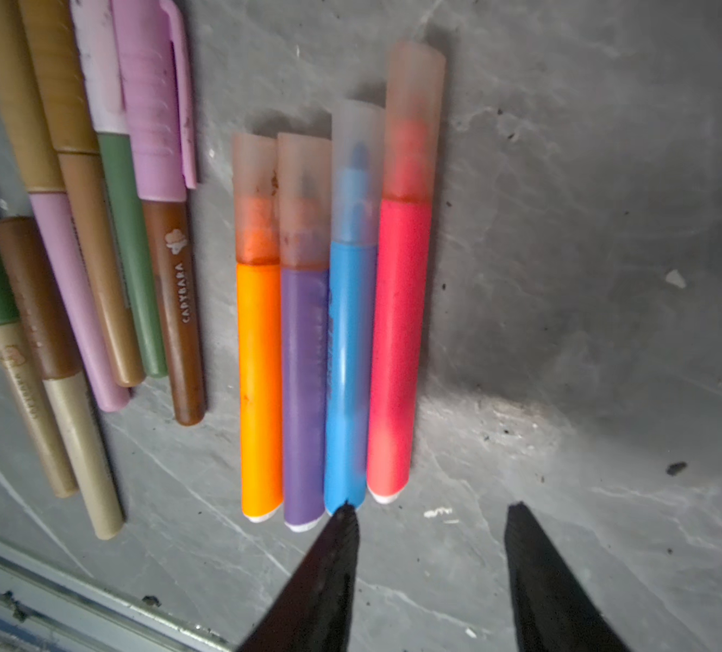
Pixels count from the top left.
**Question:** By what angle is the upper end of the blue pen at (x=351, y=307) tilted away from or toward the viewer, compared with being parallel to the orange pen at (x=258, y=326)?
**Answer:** 2° away

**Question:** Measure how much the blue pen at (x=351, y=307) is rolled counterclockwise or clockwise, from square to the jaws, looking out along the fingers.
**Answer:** 6° CW

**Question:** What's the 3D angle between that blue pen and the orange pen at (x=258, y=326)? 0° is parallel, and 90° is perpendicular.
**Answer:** 2°

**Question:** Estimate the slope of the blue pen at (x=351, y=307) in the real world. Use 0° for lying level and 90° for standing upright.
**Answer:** 3°

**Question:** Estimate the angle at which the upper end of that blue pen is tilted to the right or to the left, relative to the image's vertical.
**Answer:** 2° right

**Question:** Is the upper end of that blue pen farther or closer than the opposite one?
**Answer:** closer

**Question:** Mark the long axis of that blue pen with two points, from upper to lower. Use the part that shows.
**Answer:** (x=360, y=101) and (x=343, y=512)

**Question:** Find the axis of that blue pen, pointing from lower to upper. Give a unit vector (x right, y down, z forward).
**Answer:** [0.05, -0.96, -0.29]

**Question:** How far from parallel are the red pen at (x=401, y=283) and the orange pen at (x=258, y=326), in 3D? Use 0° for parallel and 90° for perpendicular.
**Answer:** 1°

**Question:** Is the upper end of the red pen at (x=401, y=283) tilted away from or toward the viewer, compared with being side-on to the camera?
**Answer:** toward

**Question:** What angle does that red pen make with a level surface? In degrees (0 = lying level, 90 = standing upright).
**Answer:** 2°

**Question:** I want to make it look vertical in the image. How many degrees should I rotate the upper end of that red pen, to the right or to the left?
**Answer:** turn it 4° left

